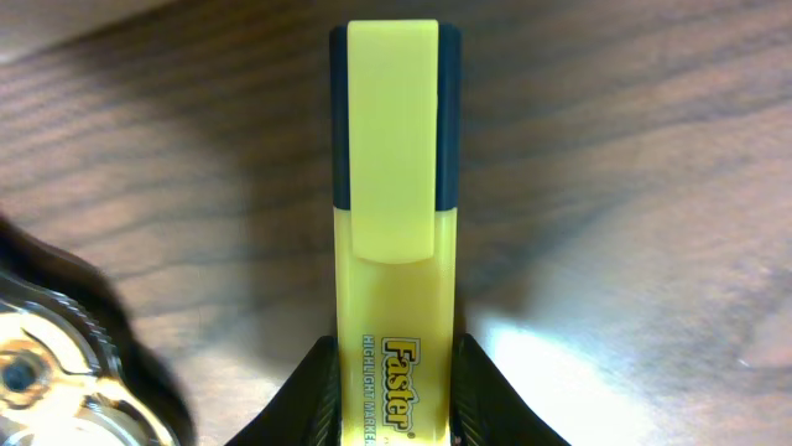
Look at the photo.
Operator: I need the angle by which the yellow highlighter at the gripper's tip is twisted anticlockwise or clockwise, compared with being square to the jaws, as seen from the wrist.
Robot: anticlockwise by 1°
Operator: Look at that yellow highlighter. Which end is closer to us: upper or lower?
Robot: upper
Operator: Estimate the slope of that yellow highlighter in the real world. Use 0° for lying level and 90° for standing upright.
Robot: 1°
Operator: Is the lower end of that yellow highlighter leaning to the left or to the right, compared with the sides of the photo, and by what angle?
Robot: right by 1°
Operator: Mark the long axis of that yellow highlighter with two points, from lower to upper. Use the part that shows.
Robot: (395,445) and (388,20)
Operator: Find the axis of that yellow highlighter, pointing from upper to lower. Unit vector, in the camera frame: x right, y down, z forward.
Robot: x=0.01, y=0.98, z=0.22
